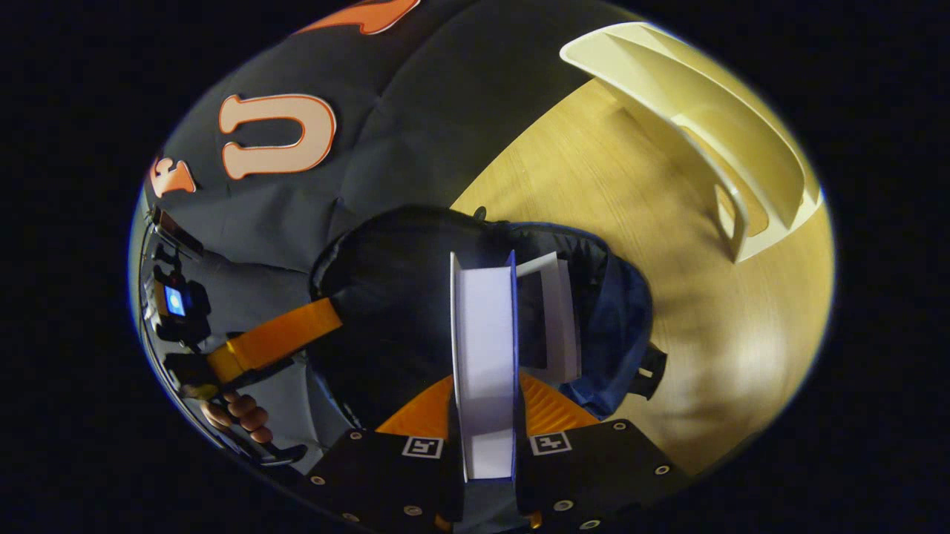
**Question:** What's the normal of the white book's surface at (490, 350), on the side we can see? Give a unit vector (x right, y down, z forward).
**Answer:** [-0.05, -0.24, -0.97]

